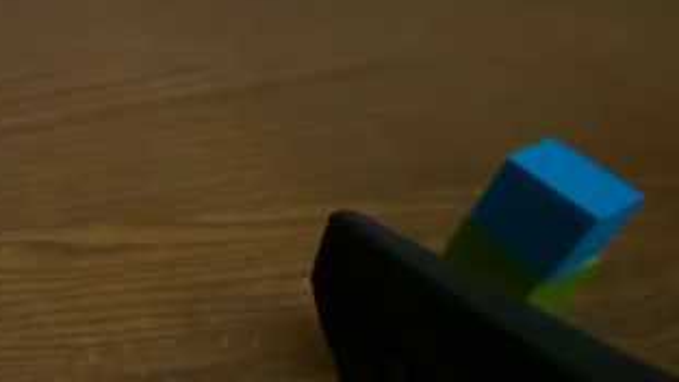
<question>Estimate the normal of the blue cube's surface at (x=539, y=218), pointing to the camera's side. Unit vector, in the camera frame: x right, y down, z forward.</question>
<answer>[-0.62, 0.31, -0.72]</answer>
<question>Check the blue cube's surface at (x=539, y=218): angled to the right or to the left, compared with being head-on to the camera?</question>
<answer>left</answer>
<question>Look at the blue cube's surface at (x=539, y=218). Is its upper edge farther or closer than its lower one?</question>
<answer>closer</answer>
